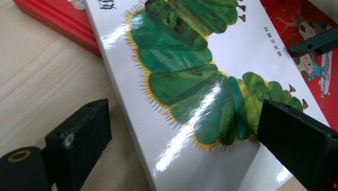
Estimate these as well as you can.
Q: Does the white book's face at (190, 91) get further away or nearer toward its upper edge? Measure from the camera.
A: Further away
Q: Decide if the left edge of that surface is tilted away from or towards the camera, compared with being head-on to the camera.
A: Towards
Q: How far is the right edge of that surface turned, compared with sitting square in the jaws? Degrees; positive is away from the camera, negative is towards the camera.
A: 17
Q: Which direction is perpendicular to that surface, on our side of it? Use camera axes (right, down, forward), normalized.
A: x=0.29, y=-0.25, z=-0.92
